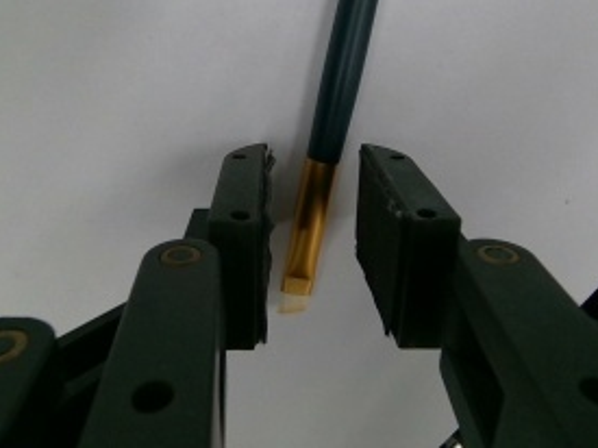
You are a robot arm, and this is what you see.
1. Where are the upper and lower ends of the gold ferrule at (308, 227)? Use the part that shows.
(321, 161) and (295, 294)
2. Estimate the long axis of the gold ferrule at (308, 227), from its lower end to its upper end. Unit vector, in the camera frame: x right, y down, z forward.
(0.17, -0.91, -0.38)
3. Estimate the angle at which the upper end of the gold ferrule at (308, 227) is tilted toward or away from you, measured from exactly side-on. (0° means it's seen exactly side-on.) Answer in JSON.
{"direction": "toward", "degrees": 23}
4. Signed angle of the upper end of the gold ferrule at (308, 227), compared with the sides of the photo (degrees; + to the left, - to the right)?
-11
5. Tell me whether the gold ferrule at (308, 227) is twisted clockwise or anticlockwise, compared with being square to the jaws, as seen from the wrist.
Clockwise
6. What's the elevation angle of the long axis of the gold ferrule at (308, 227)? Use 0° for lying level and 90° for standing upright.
2°
